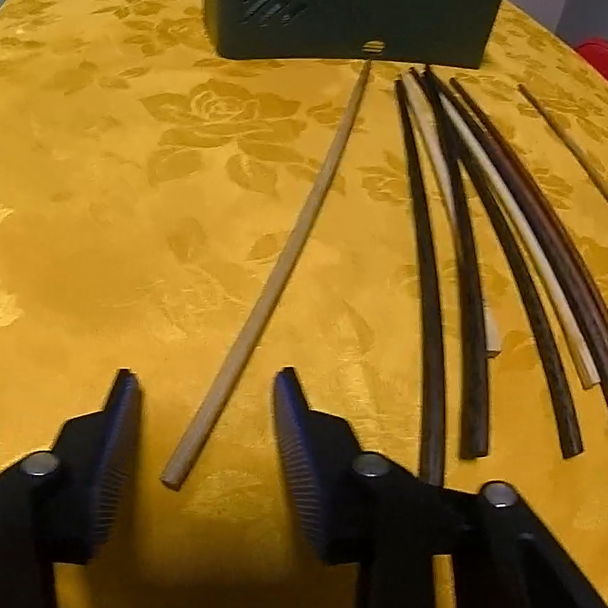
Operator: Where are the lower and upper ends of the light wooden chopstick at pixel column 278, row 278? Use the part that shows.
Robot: column 169, row 488 and column 373, row 63
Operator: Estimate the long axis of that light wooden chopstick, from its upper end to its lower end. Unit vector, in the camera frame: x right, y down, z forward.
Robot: [-0.33, 0.77, -0.55]
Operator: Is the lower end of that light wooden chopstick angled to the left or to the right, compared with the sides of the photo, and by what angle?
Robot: 26° to the left
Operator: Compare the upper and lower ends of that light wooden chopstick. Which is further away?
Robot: The upper end
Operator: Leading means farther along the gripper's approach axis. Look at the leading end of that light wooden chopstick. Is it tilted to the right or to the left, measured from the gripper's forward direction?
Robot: To the right
